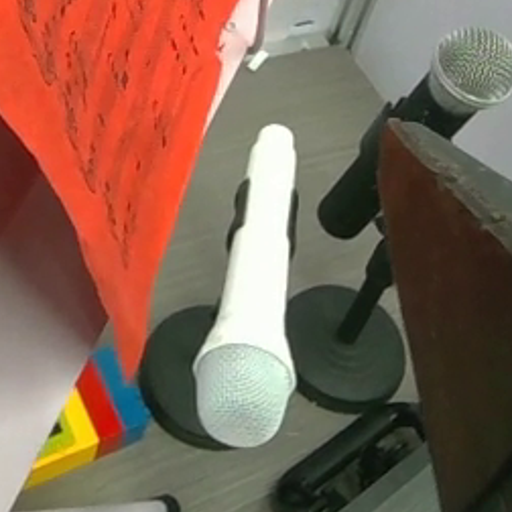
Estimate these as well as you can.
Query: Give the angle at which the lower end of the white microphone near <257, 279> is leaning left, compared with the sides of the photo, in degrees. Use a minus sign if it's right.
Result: 8
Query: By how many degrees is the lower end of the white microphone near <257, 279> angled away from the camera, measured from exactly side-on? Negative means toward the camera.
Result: -49
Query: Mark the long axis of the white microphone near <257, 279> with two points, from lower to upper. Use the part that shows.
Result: <233, 446> and <279, 125>
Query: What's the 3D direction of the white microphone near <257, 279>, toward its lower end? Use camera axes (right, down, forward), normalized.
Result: x=-0.11, y=0.66, z=-0.75
